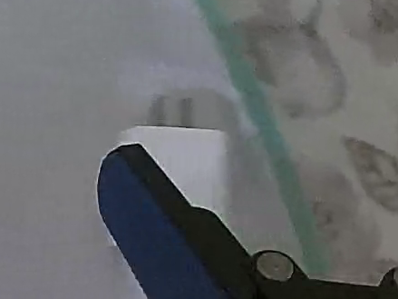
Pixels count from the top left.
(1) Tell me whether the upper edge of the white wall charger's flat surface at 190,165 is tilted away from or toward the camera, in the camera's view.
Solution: away
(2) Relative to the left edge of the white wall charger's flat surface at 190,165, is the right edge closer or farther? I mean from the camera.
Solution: farther
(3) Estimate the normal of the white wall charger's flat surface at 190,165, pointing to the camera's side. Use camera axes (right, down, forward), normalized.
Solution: x=0.36, y=-0.20, z=-0.91
